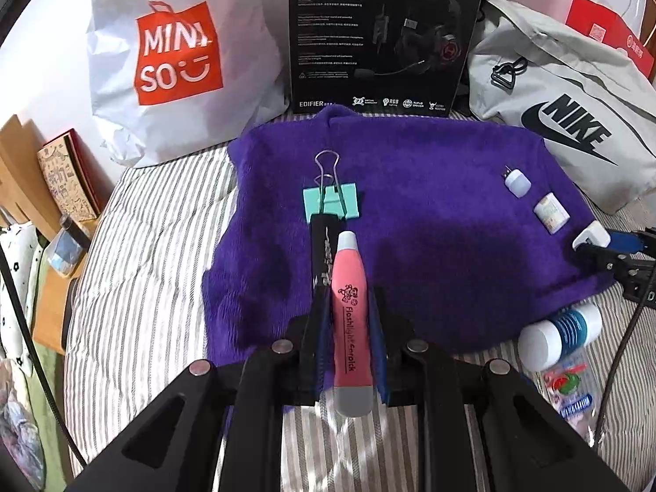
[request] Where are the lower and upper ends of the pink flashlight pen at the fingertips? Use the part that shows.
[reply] [354, 417] and [347, 231]
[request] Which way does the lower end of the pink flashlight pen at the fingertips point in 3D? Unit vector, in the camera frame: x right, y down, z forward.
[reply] x=0.00, y=0.91, z=-0.42
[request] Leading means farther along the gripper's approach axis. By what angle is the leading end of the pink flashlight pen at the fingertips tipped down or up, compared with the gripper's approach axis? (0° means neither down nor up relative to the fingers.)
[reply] 45 degrees up.
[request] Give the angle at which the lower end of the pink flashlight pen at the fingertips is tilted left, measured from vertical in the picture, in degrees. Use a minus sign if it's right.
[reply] -2
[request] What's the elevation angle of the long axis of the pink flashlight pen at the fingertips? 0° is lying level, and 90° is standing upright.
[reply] 6 degrees.
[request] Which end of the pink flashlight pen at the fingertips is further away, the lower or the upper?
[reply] Upper.
